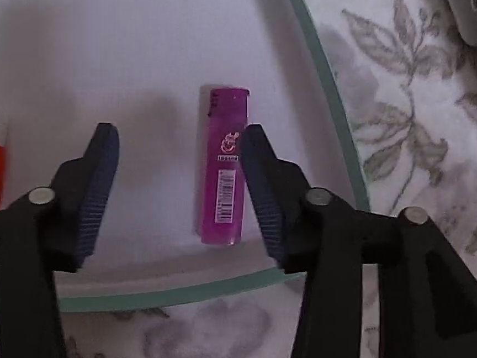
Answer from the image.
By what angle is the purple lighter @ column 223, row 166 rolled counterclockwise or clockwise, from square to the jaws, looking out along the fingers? Clockwise by 5°
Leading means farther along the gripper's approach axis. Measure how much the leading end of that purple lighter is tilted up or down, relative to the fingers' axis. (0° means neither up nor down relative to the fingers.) Up by 54°
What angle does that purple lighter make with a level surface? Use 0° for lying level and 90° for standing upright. 1°
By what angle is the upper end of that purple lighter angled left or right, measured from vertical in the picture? Right by 4°
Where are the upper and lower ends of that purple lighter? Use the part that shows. column 227, row 86 and column 217, row 245
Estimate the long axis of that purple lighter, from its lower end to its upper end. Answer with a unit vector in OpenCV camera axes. [0.04, -1.00, -0.03]
